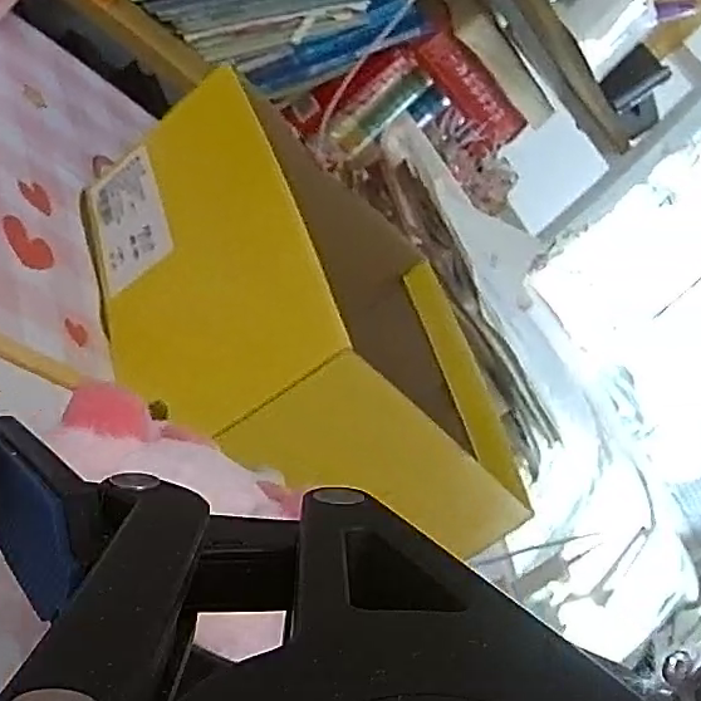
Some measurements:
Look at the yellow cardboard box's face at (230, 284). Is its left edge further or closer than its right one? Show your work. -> Normal (right, down, forward): [-0.50, -0.40, -0.77]
Result: further
